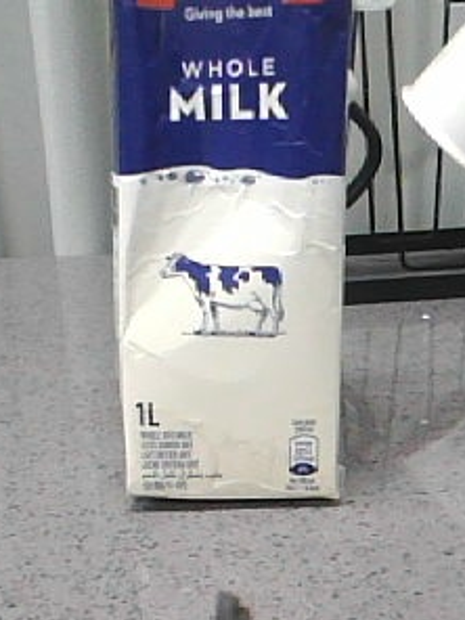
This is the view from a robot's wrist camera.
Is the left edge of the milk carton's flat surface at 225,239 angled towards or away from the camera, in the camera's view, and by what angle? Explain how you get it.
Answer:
Normal (right, down, forward): x=-0.06, y=0.22, z=-0.97
Result: away by 4°
